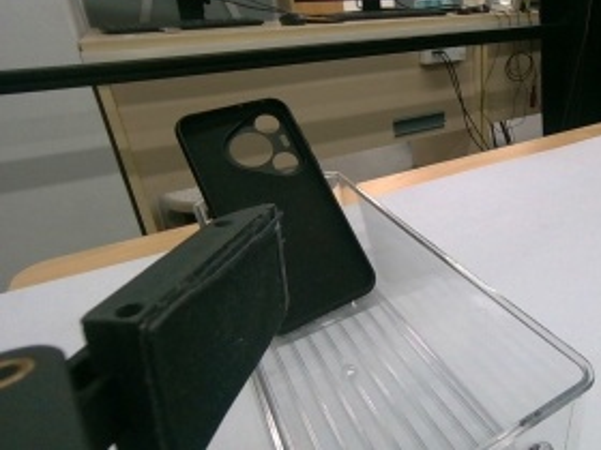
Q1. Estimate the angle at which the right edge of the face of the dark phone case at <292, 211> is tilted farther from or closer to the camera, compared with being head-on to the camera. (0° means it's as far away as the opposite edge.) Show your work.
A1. Normal (right, down, forward): (0.08, -0.41, -0.91)
Result: farther by 5°

